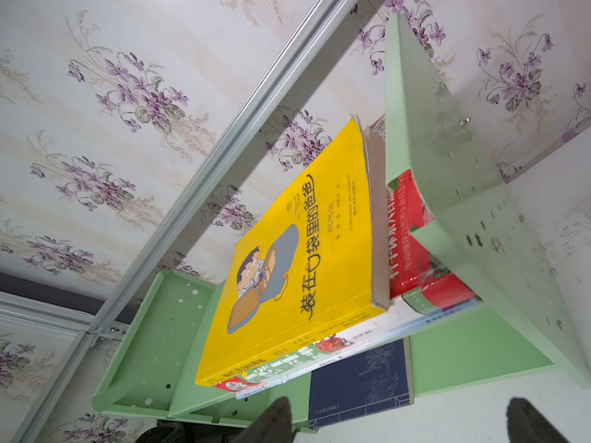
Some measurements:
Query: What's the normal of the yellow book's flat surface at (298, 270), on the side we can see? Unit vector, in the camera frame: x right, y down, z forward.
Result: x=-0.82, y=-0.44, z=-0.38
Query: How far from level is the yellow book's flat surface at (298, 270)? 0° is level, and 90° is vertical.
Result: 4°
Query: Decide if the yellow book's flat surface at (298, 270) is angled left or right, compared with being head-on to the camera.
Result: Left
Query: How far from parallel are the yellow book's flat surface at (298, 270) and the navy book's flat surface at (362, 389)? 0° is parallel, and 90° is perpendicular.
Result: 2°
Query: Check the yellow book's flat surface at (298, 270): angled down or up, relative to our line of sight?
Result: Up
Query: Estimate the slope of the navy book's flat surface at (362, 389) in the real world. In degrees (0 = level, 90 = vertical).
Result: 3°
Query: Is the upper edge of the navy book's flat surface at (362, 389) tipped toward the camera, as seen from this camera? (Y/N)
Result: N
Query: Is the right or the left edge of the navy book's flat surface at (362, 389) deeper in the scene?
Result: Left
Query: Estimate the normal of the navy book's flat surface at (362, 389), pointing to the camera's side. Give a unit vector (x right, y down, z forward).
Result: x=-0.81, y=-0.46, z=-0.36
